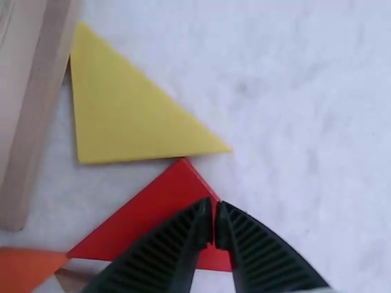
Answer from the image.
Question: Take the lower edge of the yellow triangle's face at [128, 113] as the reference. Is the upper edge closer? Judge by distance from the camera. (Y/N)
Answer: N

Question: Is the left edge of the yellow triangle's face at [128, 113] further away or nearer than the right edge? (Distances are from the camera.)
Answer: further away

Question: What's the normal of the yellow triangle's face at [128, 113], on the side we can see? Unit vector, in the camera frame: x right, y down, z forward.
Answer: x=-0.11, y=-0.08, z=-0.99

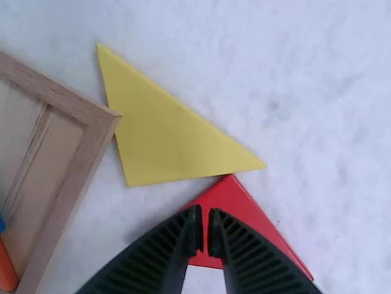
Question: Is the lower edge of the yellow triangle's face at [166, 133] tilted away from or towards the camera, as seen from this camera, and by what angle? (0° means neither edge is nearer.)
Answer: 4° away

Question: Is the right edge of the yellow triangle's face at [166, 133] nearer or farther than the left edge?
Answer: nearer

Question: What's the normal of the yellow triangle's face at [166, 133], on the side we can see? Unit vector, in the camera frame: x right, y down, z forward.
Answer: x=-0.14, y=0.11, z=-0.98

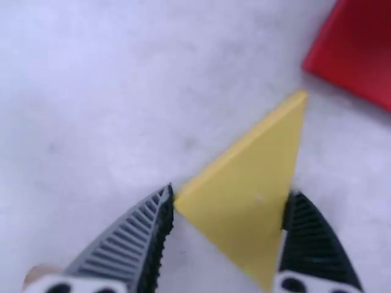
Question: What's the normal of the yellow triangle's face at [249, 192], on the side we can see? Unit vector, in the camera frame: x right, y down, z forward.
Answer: x=0.00, y=0.30, z=-0.95

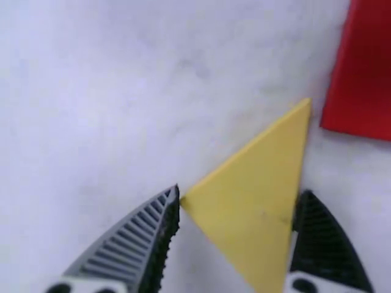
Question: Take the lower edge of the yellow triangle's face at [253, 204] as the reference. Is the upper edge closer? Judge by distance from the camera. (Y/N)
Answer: Y

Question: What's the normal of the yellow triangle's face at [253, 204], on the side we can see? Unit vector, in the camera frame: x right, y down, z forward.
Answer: x=-0.20, y=0.22, z=-0.95

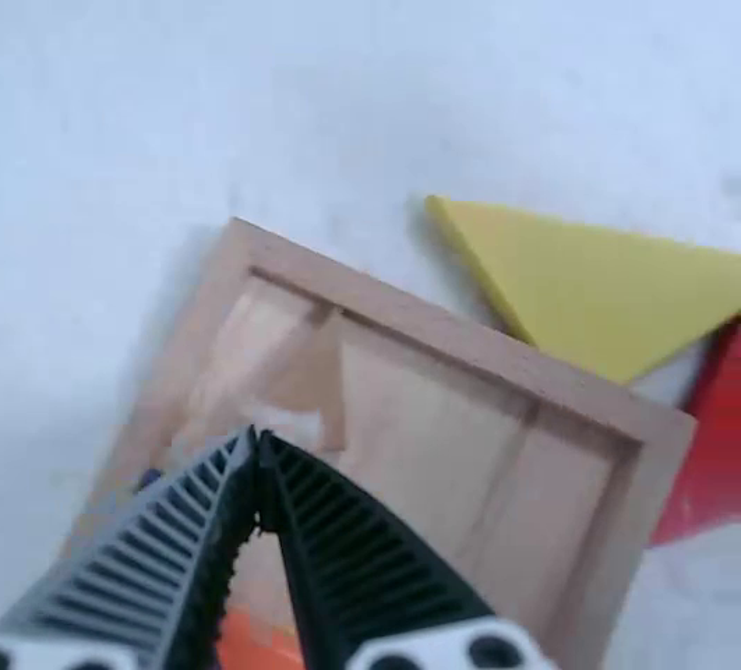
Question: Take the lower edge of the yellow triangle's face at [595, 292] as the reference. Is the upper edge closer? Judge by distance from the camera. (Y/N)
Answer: N

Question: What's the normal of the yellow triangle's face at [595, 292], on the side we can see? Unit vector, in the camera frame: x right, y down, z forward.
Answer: x=0.05, y=-0.21, z=-0.98

